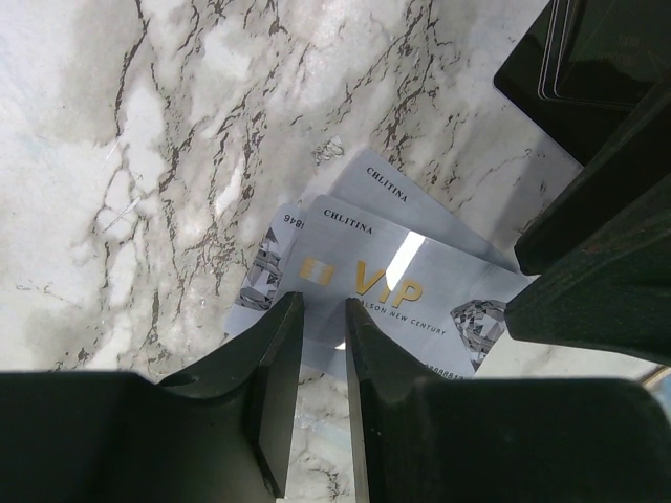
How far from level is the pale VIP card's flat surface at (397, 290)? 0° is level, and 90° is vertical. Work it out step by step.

Normal (right, down, forward): x=0.08, y=0.24, z=-0.97
Up: x=0.09, y=0.21, z=-0.97
Result: 2 deg

